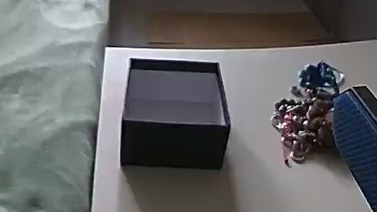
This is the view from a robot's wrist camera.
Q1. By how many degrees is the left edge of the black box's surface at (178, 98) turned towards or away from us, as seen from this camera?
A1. 0°

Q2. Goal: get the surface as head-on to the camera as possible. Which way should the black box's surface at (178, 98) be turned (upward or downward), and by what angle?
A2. turn it 54° down

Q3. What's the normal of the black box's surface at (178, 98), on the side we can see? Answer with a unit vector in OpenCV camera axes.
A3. [0.01, -0.80, -0.60]

